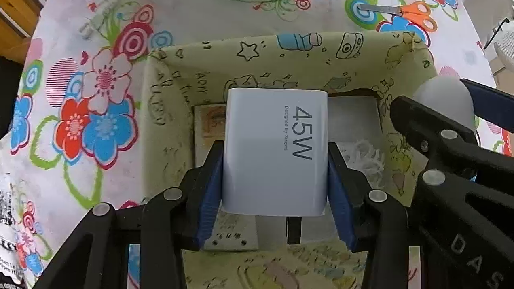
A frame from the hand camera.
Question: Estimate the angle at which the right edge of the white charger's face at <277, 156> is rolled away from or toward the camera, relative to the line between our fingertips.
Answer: 3° toward

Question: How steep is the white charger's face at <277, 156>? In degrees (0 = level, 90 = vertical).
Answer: 8°

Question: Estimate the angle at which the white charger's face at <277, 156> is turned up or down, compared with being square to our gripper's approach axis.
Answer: 33° up

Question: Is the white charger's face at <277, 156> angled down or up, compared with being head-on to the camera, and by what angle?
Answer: 1° up

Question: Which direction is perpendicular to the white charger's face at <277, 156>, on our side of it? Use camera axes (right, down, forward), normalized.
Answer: [-0.09, -0.06, -0.99]

